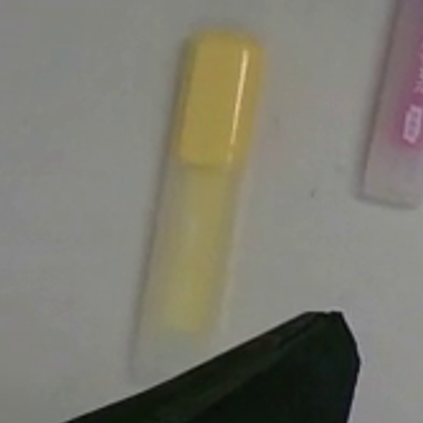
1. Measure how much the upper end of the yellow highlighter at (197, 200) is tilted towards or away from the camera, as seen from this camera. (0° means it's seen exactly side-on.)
4 degrees towards the camera
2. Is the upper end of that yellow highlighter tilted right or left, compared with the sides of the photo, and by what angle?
10 degrees right
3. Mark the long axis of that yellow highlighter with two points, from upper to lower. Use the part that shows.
(229, 30) and (166, 374)
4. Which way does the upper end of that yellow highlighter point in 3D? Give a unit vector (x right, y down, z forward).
x=0.17, y=-0.98, z=-0.08
